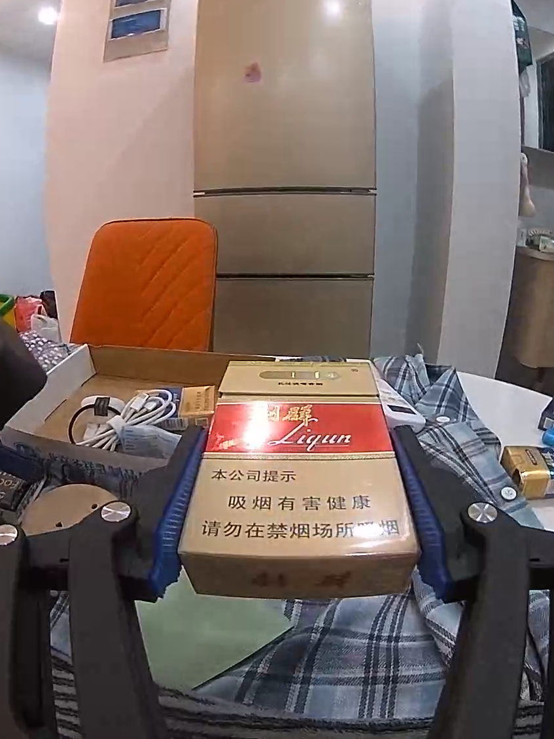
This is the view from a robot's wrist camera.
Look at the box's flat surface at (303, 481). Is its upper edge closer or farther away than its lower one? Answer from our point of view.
Farther away
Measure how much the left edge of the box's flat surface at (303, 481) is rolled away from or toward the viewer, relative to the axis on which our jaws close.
1 deg toward the viewer
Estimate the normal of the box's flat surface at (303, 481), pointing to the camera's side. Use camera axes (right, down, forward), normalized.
[-0.01, -0.84, -0.54]
